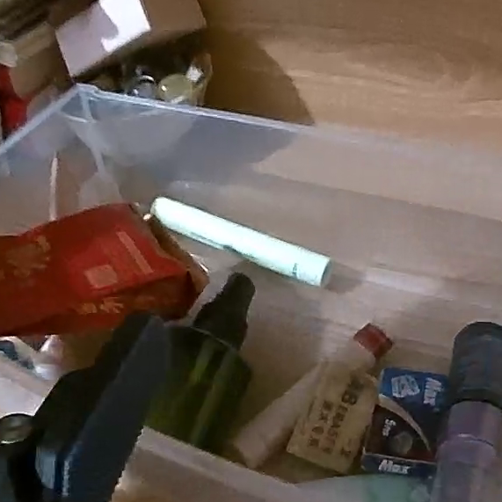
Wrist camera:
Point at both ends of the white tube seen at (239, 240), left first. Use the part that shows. (151, 205) and (328, 275)
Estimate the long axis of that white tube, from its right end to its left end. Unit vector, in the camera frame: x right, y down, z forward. x=-0.84, y=-0.33, z=0.43
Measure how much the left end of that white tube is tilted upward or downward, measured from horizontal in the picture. Up by 22 deg
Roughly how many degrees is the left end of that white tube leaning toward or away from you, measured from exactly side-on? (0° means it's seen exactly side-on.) Away by 28 deg
